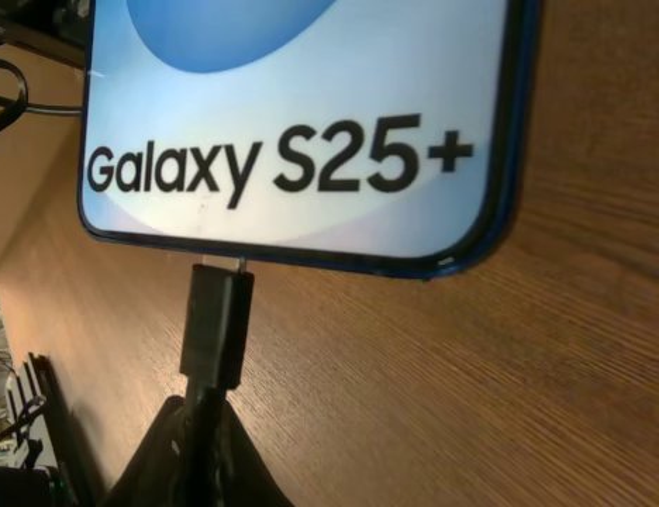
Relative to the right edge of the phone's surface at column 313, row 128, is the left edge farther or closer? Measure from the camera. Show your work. Normal (right, down, forward): x=-0.40, y=-0.04, z=-0.92
Result: Farther.
